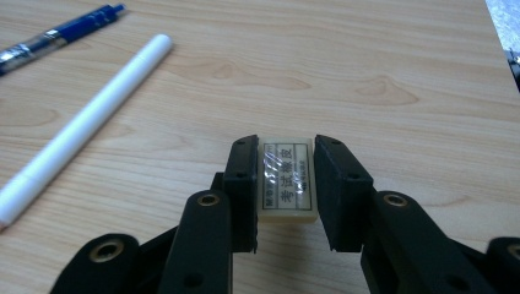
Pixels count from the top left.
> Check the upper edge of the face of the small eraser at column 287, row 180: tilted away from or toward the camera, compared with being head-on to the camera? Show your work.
Normal (right, down, forward): x=0.03, y=-0.53, z=-0.85
Result: Away from the camera.
